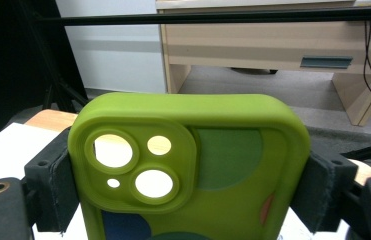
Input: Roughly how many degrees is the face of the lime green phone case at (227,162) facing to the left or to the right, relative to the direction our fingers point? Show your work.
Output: Normal (right, down, forward): x=0.08, y=0.40, z=-0.92
Fingers: x=-0.12, y=-0.30, z=0.95
Result: 2° left.
